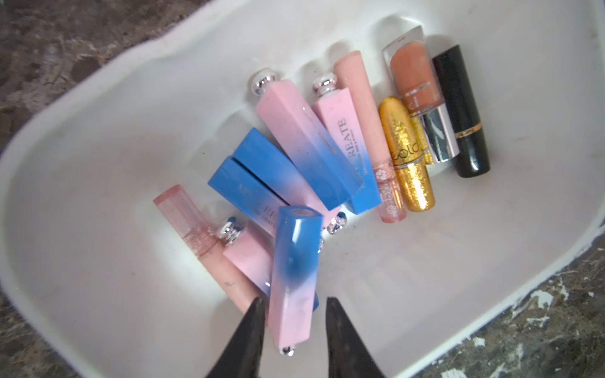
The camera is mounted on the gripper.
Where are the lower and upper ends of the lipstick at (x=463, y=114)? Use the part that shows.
(x=480, y=175) and (x=445, y=51)

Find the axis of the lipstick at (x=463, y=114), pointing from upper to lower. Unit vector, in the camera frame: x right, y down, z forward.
x=0.46, y=0.85, z=0.25

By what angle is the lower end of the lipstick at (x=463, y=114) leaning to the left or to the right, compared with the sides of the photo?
right by 16°

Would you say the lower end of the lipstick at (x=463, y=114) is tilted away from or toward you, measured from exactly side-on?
away

